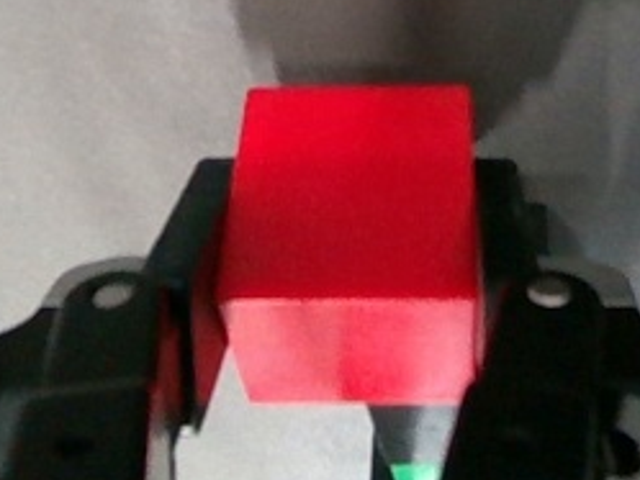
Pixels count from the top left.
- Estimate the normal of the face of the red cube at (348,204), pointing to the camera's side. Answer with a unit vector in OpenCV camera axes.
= [-0.08, -0.46, -0.89]
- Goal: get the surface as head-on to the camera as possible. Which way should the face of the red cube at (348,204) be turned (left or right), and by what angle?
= Turn it right by 4 degrees
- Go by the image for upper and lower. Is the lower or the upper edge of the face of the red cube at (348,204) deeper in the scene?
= The upper edge
